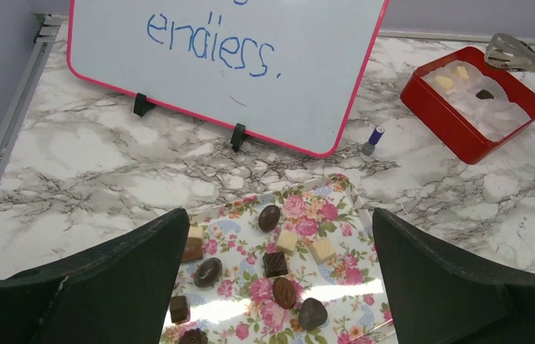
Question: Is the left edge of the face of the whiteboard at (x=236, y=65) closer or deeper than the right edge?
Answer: deeper

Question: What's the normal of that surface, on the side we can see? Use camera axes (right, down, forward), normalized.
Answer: (-0.22, 0.25, -0.94)

